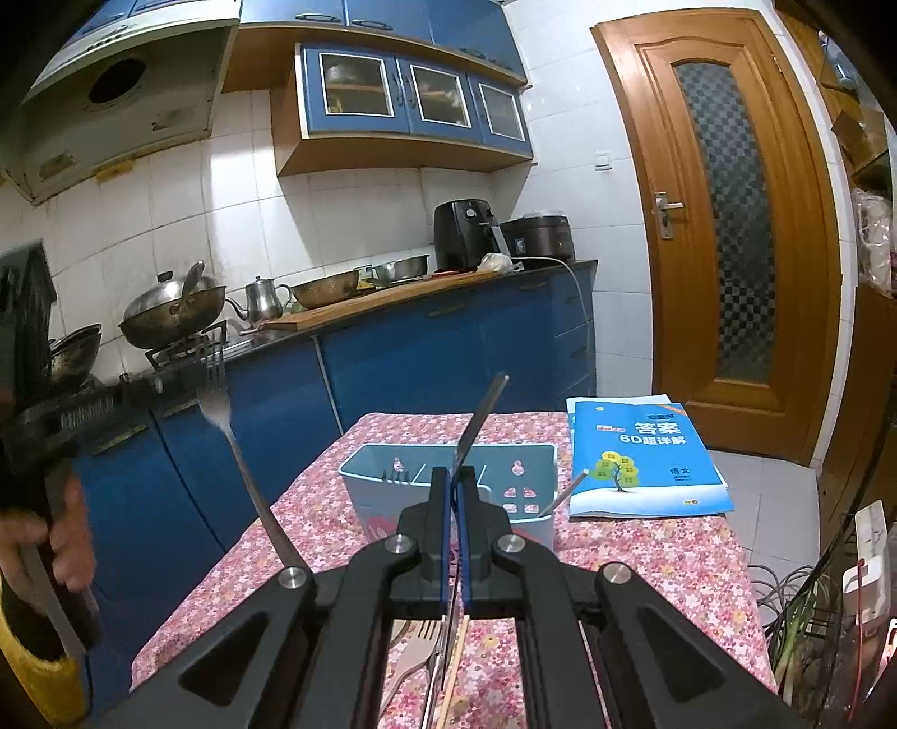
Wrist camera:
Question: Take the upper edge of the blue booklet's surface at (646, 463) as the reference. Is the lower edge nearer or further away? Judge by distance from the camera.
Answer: Nearer

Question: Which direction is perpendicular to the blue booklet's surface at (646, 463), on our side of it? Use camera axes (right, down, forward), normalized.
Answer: (-0.10, -0.95, -0.29)

